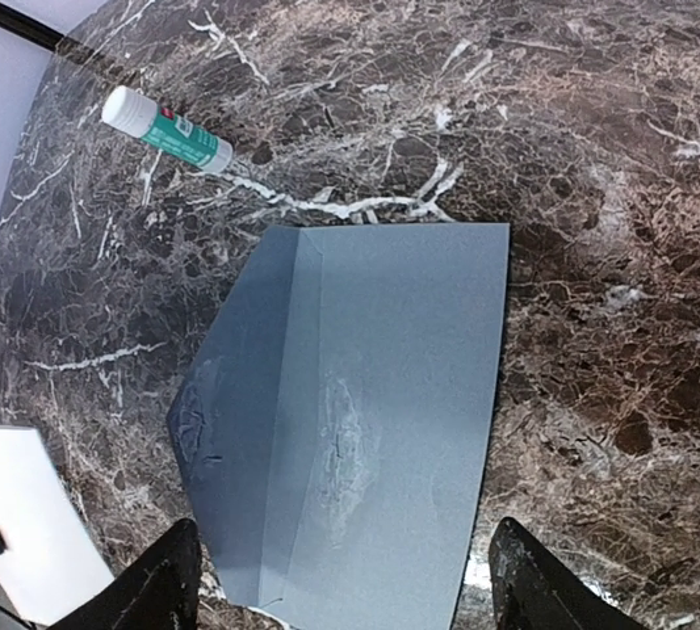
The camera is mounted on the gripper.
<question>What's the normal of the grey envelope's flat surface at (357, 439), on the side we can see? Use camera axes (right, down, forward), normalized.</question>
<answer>[-0.49, -0.12, -0.86]</answer>
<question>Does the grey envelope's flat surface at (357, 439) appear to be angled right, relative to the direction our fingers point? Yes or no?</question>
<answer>no</answer>
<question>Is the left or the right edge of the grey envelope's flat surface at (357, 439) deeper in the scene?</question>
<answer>left</answer>
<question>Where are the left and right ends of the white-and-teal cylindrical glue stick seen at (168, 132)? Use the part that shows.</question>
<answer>(106, 100) and (228, 164)</answer>
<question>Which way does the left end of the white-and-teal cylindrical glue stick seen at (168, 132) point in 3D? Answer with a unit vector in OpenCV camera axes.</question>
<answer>[-0.49, -0.14, -0.86]</answer>
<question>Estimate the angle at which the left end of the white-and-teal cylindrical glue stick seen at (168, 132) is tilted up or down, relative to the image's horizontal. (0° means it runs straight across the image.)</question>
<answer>up by 28 deg</answer>
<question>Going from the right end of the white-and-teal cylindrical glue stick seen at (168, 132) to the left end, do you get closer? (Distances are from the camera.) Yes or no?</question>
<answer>yes</answer>
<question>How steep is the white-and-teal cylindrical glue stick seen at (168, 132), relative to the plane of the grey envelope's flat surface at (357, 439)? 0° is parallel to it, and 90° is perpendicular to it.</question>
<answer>89 deg</answer>
